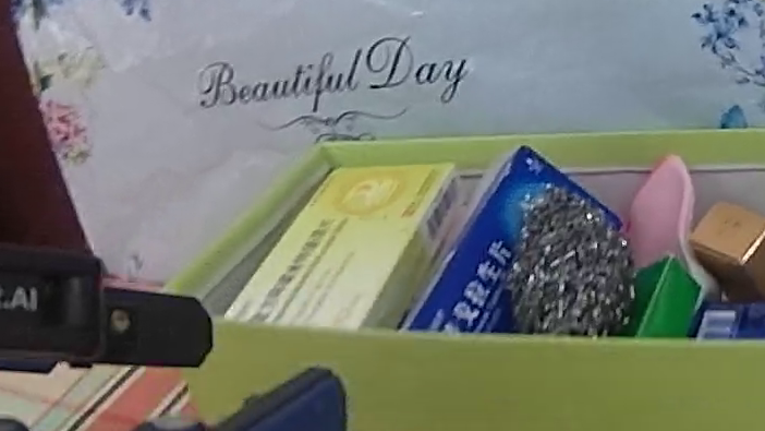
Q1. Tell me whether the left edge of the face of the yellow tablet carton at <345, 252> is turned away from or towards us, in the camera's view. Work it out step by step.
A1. Normal (right, down, forward): x=-0.29, y=-0.82, z=-0.50
Result: away from us

